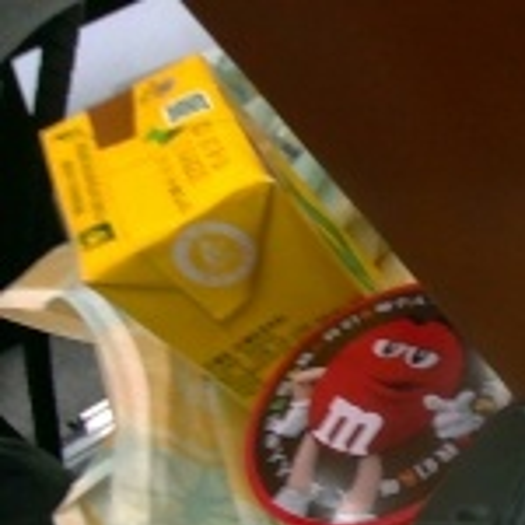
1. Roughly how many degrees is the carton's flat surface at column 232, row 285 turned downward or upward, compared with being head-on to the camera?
28 degrees downward
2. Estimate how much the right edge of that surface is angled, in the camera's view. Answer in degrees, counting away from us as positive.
7
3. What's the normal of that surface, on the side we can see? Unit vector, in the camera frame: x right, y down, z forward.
[0.12, 0.44, -0.89]
